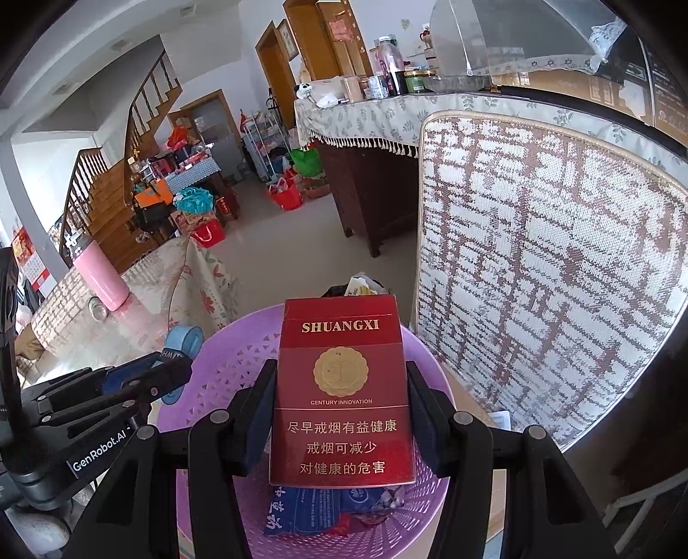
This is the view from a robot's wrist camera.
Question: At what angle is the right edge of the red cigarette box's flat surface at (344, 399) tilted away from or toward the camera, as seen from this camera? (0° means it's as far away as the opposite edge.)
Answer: Toward by 3 degrees

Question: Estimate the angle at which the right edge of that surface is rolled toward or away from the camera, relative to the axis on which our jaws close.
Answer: Toward by 4 degrees

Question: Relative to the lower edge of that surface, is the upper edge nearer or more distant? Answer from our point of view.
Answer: More distant

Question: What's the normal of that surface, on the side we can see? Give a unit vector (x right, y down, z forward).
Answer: [-0.05, -0.64, -0.77]

